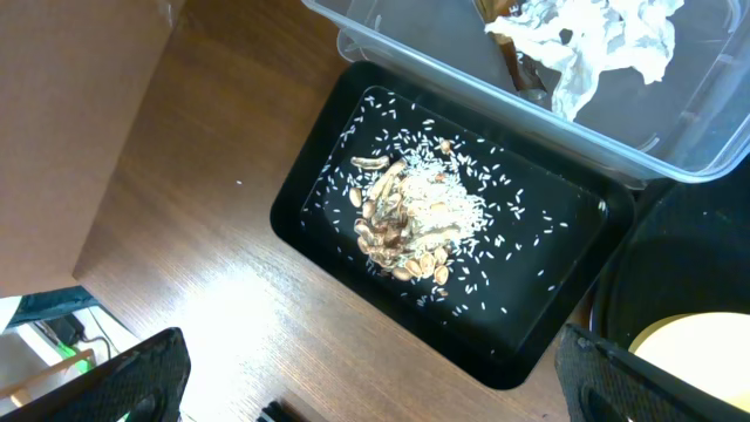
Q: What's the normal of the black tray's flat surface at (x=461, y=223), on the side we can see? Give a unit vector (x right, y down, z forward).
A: x=-0.33, y=-0.03, z=-0.94
